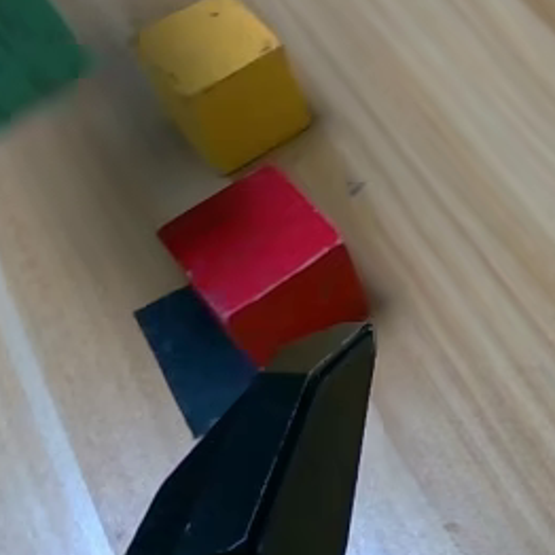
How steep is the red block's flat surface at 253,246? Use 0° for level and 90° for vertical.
2 degrees.

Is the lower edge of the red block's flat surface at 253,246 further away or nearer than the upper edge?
Nearer.

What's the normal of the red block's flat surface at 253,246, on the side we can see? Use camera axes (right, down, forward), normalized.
(-0.24, -0.56, -0.79)

